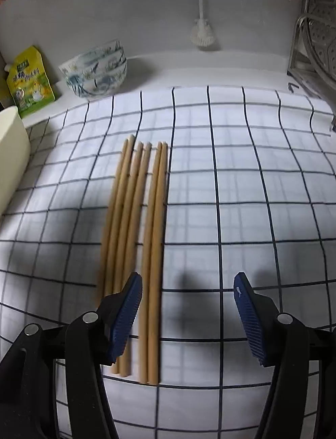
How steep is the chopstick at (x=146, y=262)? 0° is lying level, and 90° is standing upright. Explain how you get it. Ends: upper (x=159, y=141); lower (x=143, y=383)
Axis, lower to upper (right, down, forward): x=0.05, y=-0.88, z=0.46
Up: x=-0.16, y=-0.47, z=-0.87
Result: 1 degree
